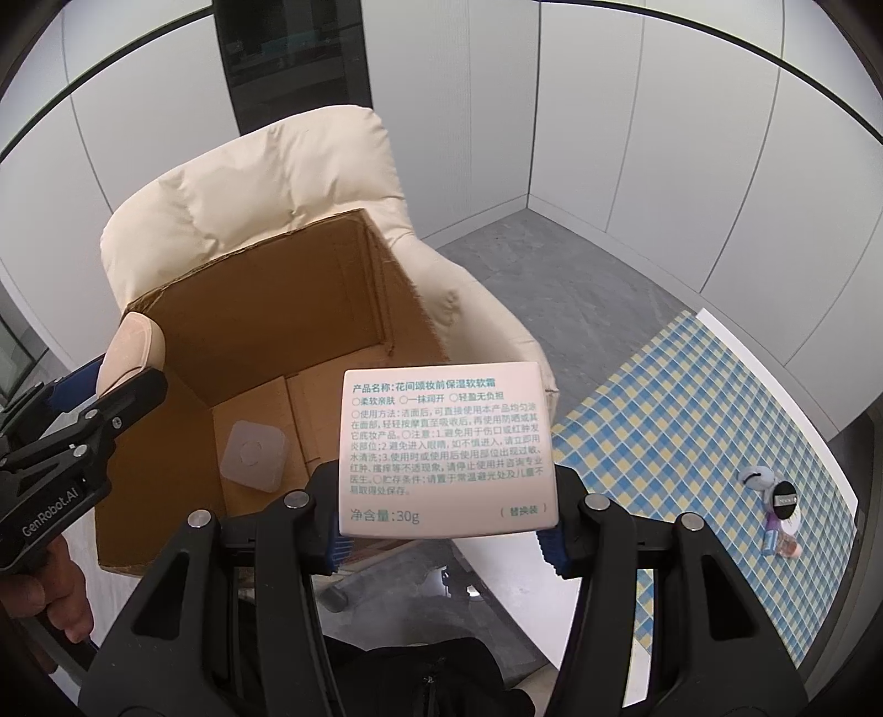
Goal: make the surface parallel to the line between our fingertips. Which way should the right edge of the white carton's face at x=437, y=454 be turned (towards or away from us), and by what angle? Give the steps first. Normal (right, down, forward): (-0.04, -0.39, -0.92)
Line between the fingertips: (1.00, 0.00, 0.00)
Result: Turn it 2° away from us.
